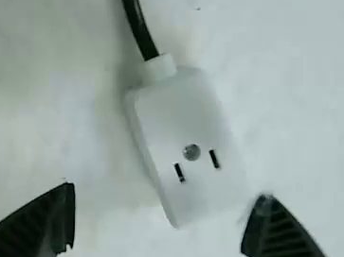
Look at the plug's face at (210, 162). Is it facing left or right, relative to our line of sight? right
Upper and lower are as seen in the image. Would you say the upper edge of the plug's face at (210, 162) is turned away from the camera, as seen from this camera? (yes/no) no
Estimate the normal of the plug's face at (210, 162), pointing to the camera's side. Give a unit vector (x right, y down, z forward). x=0.22, y=0.10, z=-0.97
